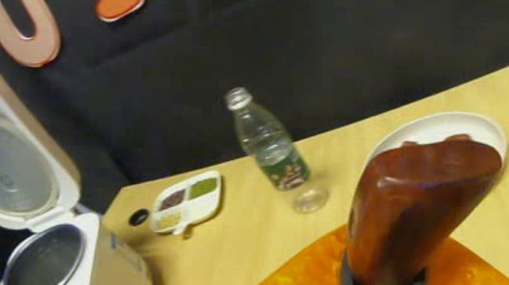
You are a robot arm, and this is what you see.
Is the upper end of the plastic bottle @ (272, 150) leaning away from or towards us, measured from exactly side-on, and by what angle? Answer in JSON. {"direction": "towards", "degrees": 23}
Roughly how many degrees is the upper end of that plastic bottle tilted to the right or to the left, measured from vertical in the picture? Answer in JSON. {"direction": "left", "degrees": 34}
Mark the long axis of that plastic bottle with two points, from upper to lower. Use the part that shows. (233, 89) and (315, 210)
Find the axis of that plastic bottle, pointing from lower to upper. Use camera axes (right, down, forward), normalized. [-0.48, -0.81, -0.33]
